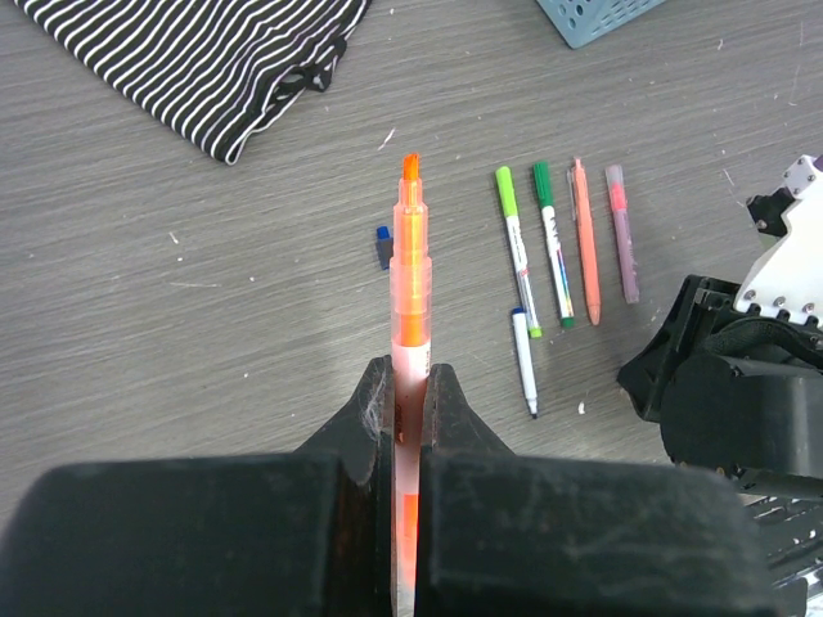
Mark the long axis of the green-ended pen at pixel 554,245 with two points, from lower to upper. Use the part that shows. 568,327 and 539,162
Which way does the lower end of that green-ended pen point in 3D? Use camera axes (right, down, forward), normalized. (0.13, 0.98, -0.16)
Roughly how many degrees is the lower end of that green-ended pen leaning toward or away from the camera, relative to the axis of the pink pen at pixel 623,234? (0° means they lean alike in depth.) Away by 2°
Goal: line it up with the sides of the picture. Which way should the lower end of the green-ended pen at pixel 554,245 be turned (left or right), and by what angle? Turn it left by 10°
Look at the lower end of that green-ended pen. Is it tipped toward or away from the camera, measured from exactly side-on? Toward
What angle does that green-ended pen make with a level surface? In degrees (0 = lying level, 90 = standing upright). 0°
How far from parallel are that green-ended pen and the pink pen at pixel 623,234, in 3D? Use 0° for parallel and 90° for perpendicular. 4°
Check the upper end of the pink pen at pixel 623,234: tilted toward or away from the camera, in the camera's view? Away
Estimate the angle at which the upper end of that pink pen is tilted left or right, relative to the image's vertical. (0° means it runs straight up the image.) Left by 8°
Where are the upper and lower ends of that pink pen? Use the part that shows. 613,165 and 633,303
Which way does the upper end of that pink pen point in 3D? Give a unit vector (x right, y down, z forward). (-0.07, -0.98, 0.18)
